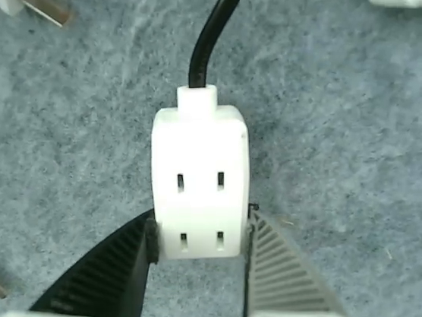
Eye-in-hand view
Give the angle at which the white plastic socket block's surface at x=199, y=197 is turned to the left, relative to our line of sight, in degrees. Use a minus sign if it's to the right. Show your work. Normal (right, down, forward): x=0.00, y=0.39, z=-0.92
Result: 2
